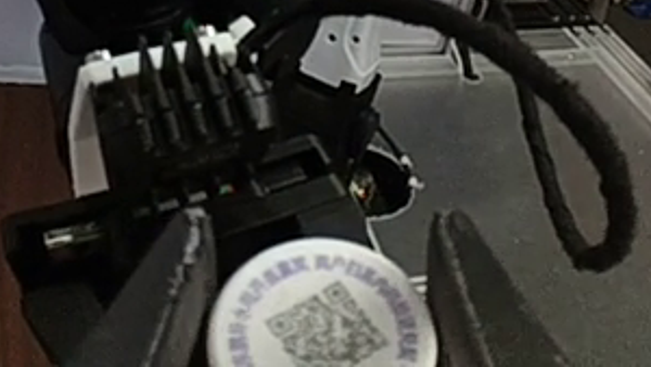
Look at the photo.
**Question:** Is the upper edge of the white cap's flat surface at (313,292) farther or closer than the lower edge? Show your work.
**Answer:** Normal (right, down, forward): [0.08, -0.34, -0.94]
Result: Farther

